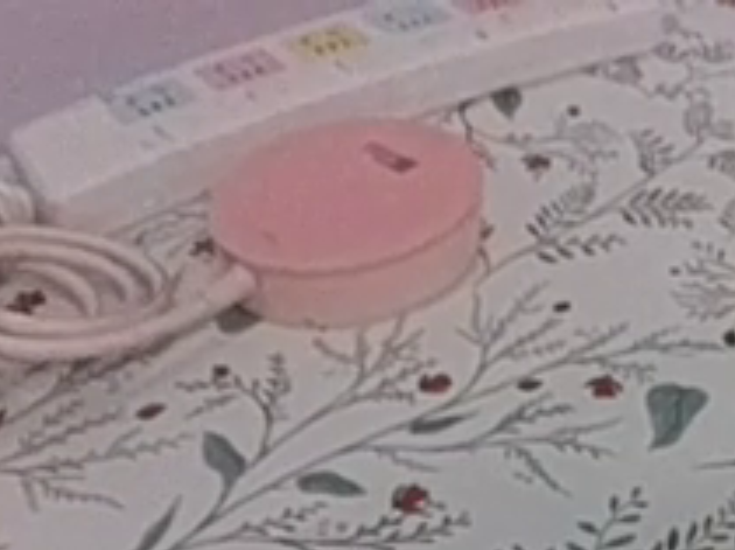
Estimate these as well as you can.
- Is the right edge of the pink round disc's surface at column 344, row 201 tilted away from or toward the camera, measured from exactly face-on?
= Toward the camera.
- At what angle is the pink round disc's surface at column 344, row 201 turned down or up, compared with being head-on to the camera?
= Up by 55°.
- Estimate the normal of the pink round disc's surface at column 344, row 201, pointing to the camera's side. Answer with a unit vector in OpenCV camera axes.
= (-0.10, -0.78, -0.62)
